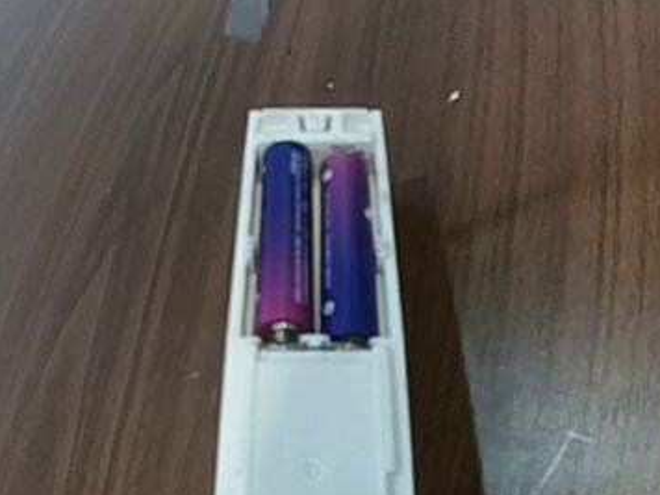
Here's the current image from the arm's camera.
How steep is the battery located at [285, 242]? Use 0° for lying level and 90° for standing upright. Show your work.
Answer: Ends: upper [287, 141]; lower [284, 342]
Axis, lower to upper (right, down, forward): (-0.03, -0.80, 0.60)
Up: (-0.48, -0.45, -0.75)
Result: 5 degrees
